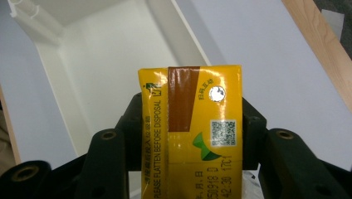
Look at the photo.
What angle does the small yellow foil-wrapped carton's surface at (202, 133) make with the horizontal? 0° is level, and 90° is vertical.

10 deg

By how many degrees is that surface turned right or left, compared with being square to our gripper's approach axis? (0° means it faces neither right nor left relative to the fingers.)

right by 1 deg

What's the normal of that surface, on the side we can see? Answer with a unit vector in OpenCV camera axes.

[0.02, -0.01, -1.00]

